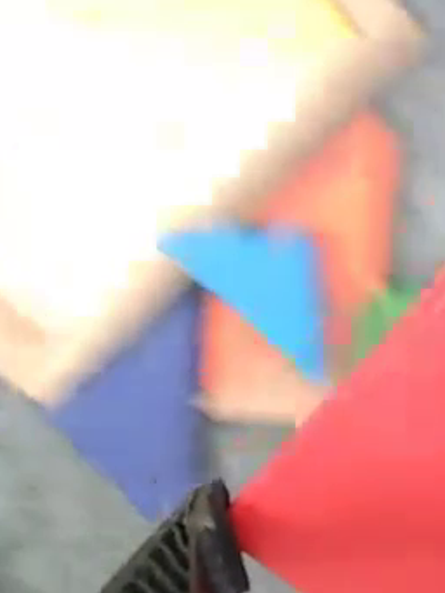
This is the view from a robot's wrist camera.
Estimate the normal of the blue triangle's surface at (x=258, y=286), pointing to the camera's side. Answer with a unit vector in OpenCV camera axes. (-0.03, 0.19, -0.98)
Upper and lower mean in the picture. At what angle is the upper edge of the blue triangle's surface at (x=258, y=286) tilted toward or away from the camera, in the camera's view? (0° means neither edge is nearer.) Toward by 10°
